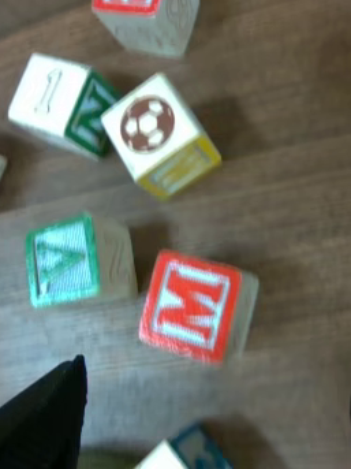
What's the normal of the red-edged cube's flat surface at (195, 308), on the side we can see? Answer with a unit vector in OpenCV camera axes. (-0.35, -0.16, -0.92)
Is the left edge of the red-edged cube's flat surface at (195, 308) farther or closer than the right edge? farther
